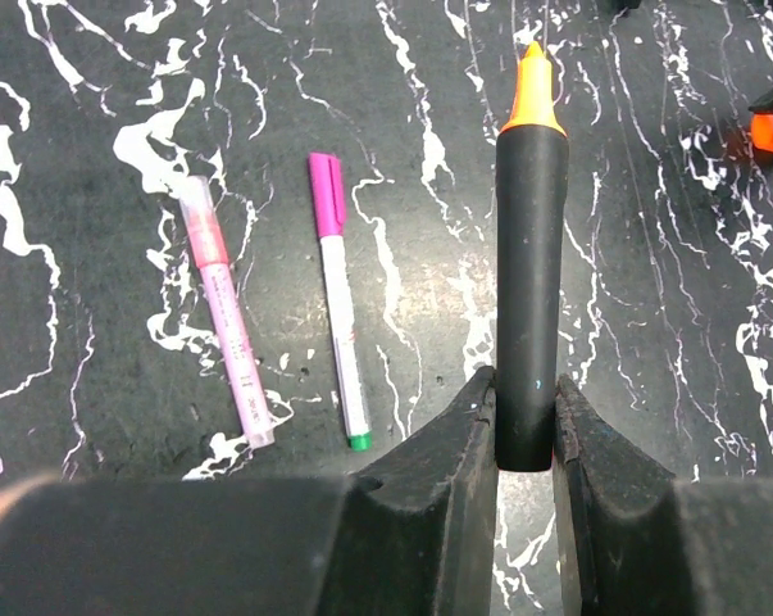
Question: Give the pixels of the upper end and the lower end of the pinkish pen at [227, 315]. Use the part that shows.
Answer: [190, 176] and [263, 446]

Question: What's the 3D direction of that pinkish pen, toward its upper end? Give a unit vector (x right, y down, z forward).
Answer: (-0.26, -0.96, 0.08)

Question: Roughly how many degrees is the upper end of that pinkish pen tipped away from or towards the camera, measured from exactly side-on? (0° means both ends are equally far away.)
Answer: 8 deg away from the camera

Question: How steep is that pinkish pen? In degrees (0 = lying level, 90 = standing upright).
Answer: 0 deg

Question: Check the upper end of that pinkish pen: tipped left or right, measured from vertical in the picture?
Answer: Left

